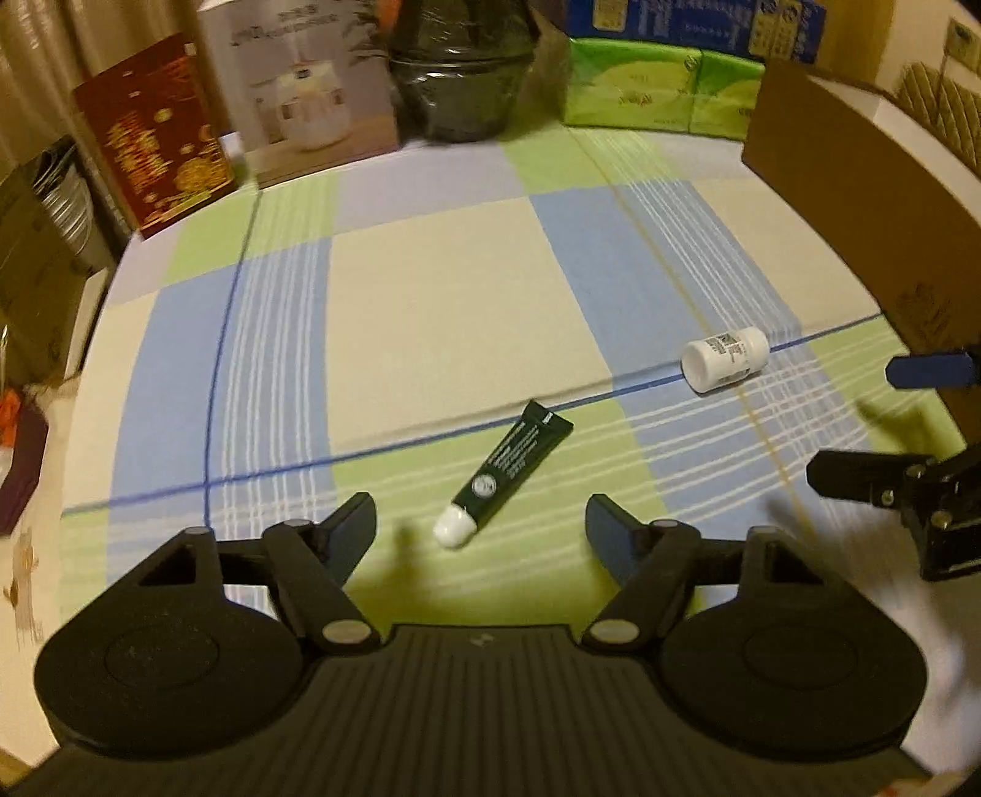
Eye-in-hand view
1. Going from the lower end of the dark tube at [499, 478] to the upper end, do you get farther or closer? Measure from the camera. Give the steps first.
Ends: upper [557, 410]; lower [440, 544]
Axis, lower to upper (right, down, forward): x=0.61, y=-0.62, z=0.49
Result: farther
